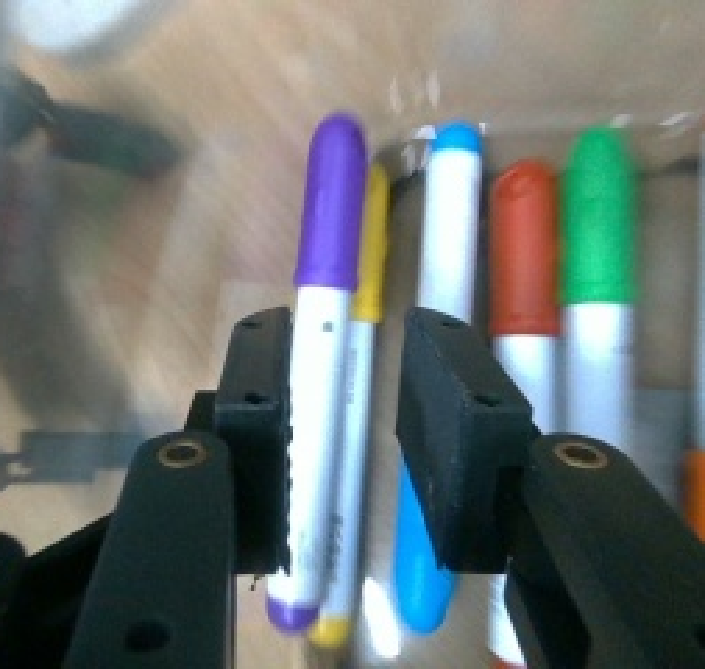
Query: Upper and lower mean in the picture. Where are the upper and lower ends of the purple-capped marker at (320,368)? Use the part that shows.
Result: (336,115) and (303,633)
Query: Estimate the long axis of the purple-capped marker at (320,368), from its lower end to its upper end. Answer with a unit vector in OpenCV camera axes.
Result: (0.06, -1.00, 0.04)
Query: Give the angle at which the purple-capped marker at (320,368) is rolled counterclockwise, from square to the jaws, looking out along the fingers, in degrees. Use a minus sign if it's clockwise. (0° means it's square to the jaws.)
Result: -4
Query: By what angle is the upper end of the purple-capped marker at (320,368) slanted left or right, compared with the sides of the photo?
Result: 4° right
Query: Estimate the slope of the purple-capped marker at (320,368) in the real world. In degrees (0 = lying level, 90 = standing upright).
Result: 2°
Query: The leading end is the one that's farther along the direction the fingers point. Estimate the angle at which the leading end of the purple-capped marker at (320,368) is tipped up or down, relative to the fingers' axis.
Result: 70° up
